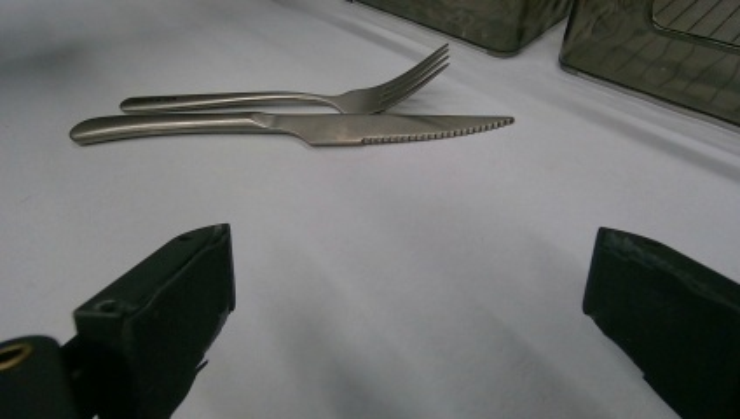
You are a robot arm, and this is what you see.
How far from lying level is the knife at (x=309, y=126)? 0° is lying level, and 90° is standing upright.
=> 1 deg
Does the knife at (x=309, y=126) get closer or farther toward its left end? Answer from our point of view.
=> farther
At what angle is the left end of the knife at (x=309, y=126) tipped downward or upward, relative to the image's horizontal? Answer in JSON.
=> {"direction": "up", "degrees": 1}
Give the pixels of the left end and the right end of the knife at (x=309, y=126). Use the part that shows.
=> (x=68, y=122) and (x=513, y=130)
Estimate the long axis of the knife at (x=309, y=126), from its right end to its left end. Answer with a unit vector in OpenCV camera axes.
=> [-0.99, -0.05, 0.16]
